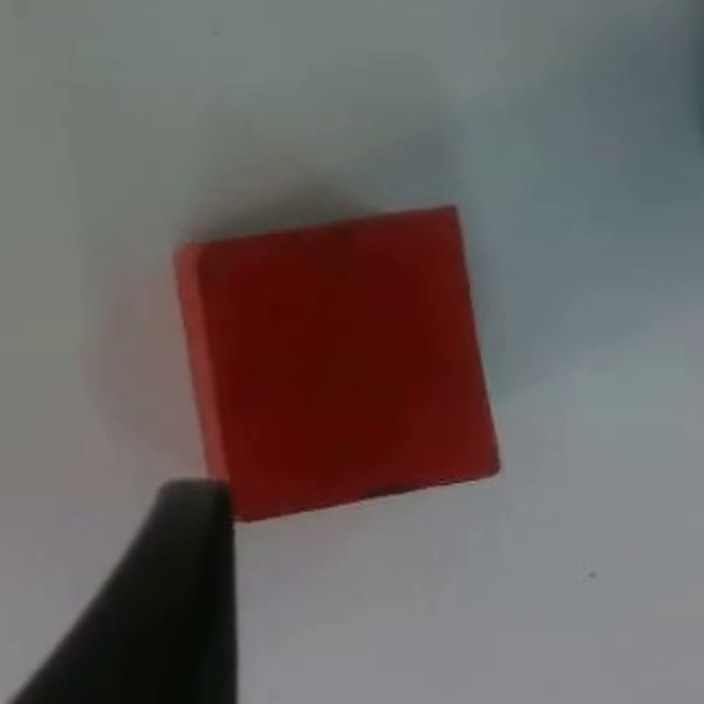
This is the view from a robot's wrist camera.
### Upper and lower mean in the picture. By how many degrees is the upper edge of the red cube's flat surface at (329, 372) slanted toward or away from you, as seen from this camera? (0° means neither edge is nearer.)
toward by 3°

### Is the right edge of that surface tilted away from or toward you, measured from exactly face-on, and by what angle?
away by 8°

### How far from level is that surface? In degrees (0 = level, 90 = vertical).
2°

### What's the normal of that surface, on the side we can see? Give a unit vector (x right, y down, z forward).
x=0.16, y=0.04, z=-0.99

